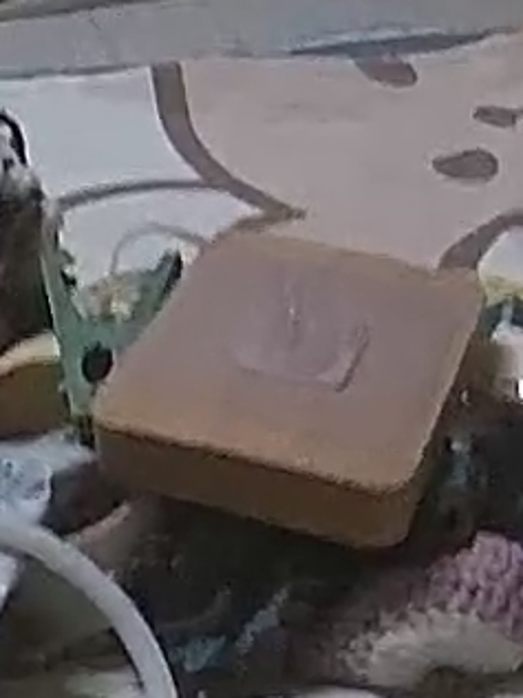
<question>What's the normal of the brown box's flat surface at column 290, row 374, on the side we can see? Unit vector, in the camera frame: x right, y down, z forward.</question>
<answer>[-0.01, -0.80, -0.61]</answer>
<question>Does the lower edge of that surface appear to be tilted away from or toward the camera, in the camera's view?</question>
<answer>Toward the camera.</answer>
